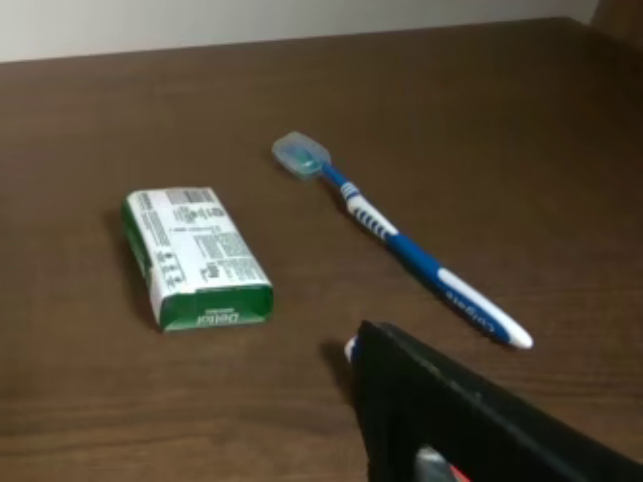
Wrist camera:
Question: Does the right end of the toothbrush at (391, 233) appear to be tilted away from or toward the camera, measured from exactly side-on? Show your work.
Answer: Ends: right (523, 353); left (283, 135)
Axis, left to right (right, down, forward): [0.51, 0.60, -0.62]
Result: Toward the camera.

